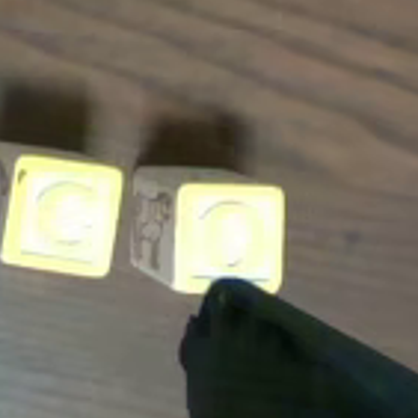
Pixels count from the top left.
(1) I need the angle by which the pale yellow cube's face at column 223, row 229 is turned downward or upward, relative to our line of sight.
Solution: 12° downward
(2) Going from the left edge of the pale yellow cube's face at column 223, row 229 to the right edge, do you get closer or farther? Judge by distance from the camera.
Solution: farther
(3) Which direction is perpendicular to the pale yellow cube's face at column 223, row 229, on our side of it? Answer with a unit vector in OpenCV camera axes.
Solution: (0.45, 0.17, -0.87)
